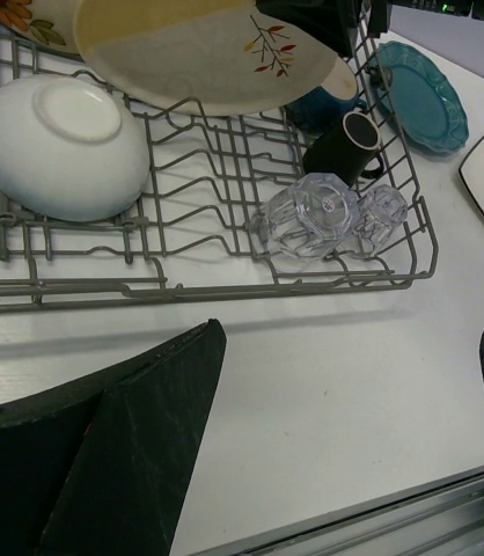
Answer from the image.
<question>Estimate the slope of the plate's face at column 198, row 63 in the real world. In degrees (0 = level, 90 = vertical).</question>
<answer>70°</answer>
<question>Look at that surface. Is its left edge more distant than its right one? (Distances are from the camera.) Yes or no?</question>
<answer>no</answer>
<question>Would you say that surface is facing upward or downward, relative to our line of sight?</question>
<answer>down</answer>
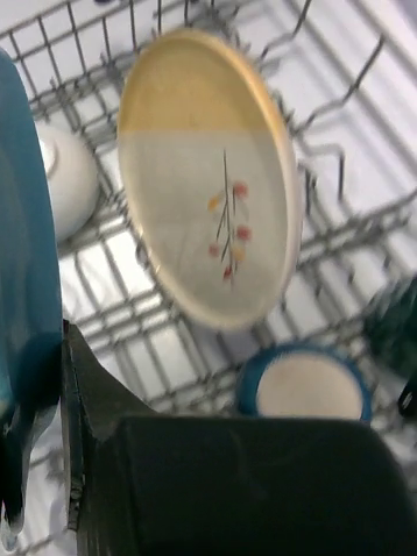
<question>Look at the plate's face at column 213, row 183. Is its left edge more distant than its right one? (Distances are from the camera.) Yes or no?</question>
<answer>yes</answer>
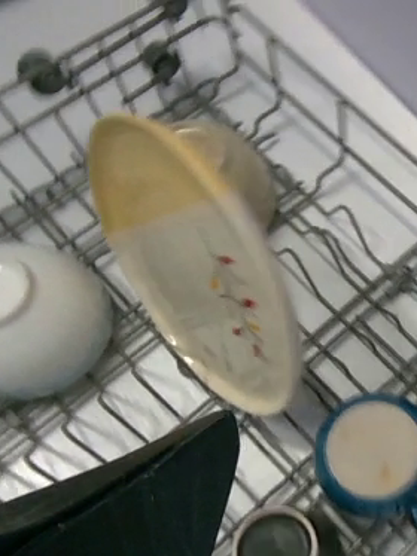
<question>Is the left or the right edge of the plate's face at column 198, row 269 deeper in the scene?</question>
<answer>left</answer>
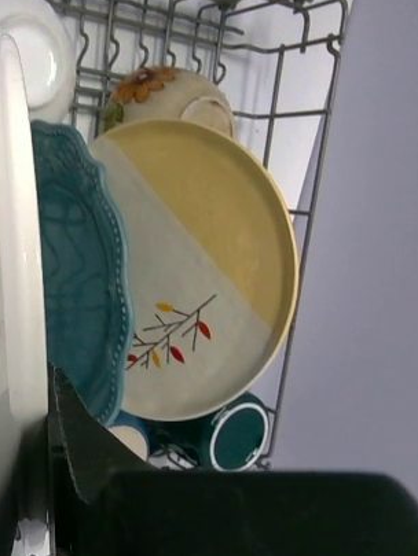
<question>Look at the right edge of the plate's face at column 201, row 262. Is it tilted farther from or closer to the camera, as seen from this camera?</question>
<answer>closer</answer>
